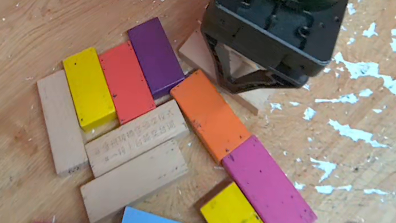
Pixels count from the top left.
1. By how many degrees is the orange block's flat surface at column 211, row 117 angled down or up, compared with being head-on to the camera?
up by 18 degrees
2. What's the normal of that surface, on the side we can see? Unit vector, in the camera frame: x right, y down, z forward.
(-0.06, -0.32, -0.95)
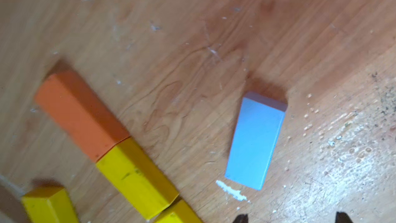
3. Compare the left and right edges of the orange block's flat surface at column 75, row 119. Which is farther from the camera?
left
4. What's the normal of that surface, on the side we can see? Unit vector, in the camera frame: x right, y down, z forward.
(-0.47, 0.27, -0.84)
